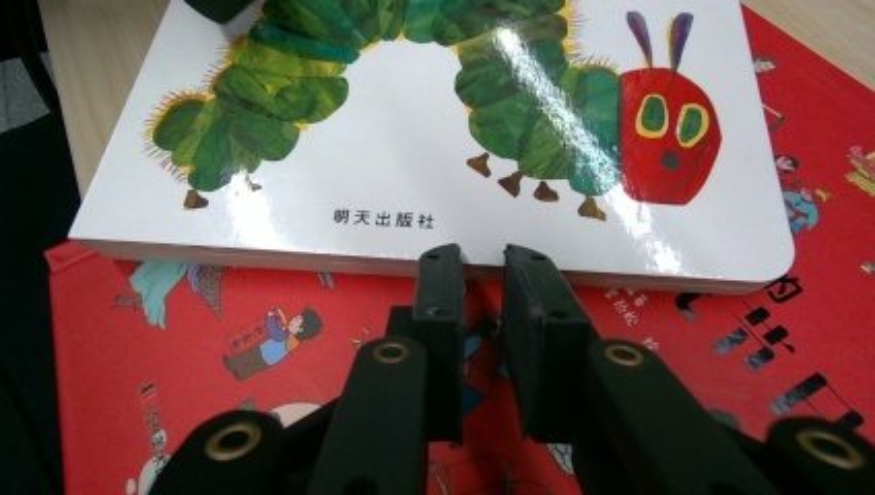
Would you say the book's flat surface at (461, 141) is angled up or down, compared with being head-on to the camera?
Up.

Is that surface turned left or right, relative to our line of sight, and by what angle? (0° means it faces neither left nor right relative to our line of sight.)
0 deg.

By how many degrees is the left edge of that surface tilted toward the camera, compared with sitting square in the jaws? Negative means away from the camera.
-3

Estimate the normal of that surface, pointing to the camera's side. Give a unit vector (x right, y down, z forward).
[-0.05, -0.39, -0.92]

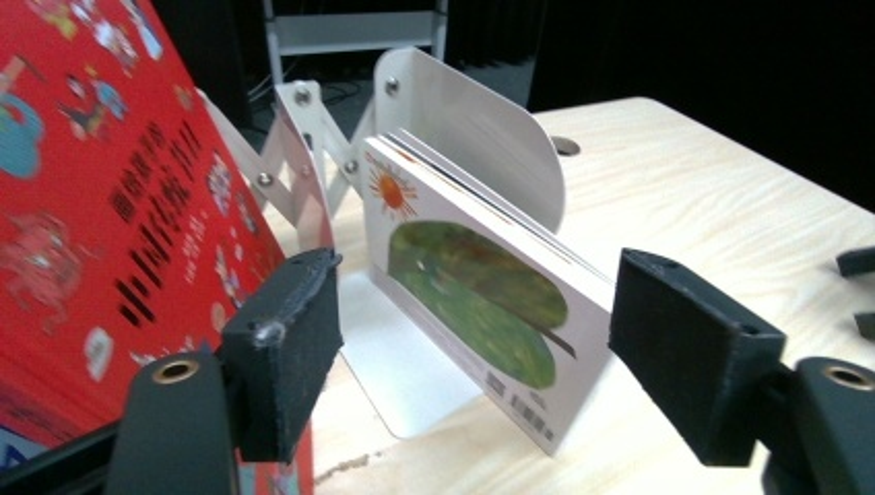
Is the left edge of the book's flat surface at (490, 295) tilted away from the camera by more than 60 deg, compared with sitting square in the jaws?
No.

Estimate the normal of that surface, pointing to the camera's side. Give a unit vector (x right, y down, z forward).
[-0.72, 0.44, -0.53]

